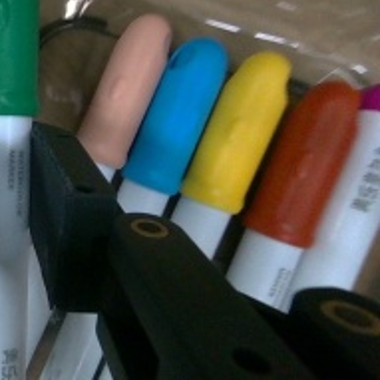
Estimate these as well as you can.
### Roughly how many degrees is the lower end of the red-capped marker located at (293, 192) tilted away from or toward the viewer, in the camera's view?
3 degrees toward the viewer

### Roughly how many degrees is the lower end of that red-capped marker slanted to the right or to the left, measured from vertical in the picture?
22 degrees to the left

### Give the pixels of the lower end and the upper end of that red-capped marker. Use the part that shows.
(251, 295) and (338, 81)

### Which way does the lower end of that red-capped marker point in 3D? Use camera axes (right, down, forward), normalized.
[-0.34, 0.94, 0.00]

